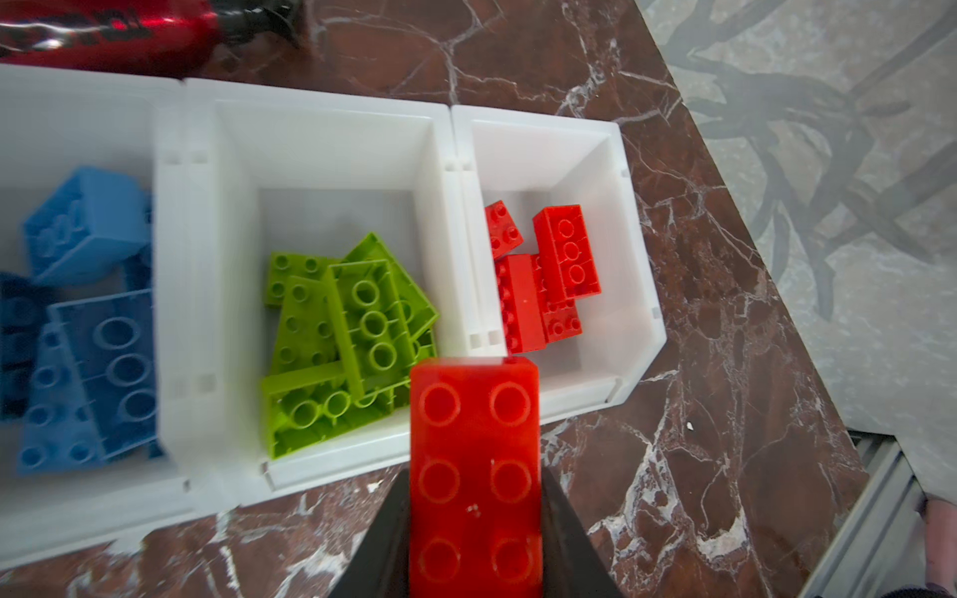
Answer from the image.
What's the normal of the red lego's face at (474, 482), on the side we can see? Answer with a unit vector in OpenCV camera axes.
[0.06, -0.07, -1.00]
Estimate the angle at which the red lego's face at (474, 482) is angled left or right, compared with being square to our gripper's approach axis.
right by 3 degrees
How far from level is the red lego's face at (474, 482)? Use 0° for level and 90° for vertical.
18 degrees
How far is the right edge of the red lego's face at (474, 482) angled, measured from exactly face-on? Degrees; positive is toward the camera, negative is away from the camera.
-3
